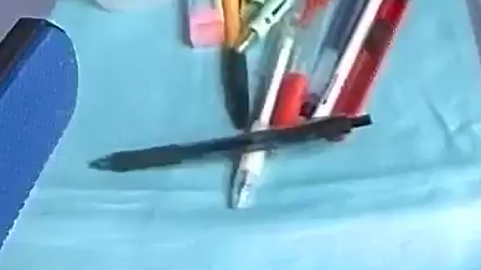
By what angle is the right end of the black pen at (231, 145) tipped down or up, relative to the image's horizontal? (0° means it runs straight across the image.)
9 deg up
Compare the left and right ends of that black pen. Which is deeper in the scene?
the left end
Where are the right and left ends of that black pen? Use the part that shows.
(370, 119) and (91, 164)
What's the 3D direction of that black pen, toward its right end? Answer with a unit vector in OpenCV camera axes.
[0.97, -0.18, -0.17]
